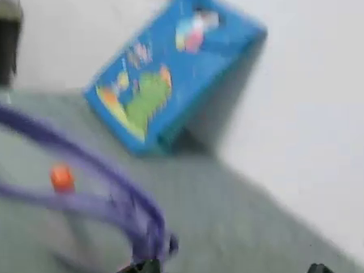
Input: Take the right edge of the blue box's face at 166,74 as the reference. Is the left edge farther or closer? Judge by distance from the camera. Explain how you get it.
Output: Normal (right, down, forward): (-0.42, -0.42, -0.80)
Result: Farther
